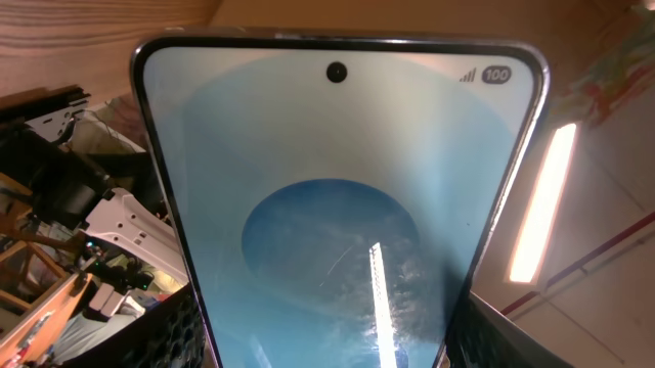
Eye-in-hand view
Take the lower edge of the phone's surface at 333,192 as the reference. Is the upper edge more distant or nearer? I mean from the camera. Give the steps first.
Normal (right, down, forward): x=-0.04, y=0.50, z=-0.87
Result: nearer

